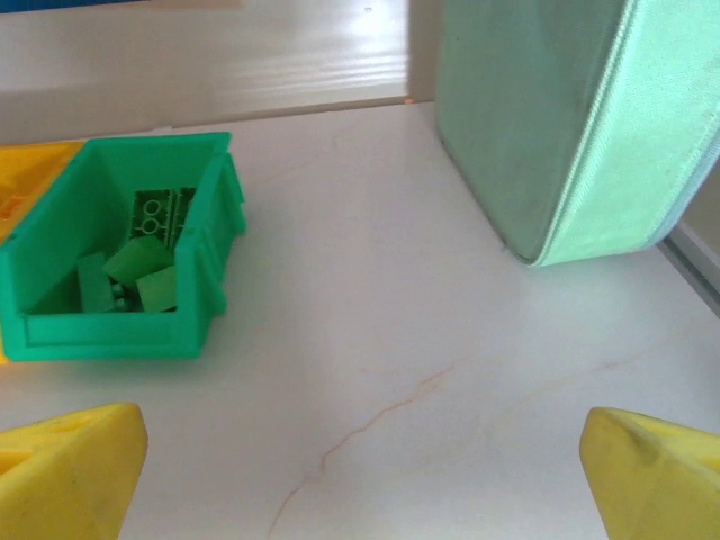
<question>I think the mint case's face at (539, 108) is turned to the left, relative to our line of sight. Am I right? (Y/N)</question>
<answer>Y</answer>
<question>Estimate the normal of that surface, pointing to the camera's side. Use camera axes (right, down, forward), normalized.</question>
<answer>(-0.98, 0.14, -0.12)</answer>
